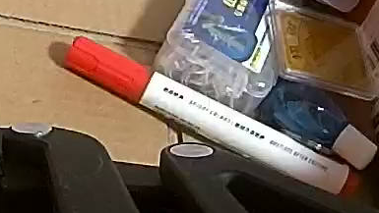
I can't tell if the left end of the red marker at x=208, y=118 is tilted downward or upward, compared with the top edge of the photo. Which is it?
Up.
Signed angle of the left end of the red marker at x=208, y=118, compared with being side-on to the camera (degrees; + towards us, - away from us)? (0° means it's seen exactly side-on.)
5
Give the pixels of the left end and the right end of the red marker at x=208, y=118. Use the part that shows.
x=68, y=50 and x=347, y=185
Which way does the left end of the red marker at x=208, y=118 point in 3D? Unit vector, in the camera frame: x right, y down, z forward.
(-0.90, -0.44, -0.05)
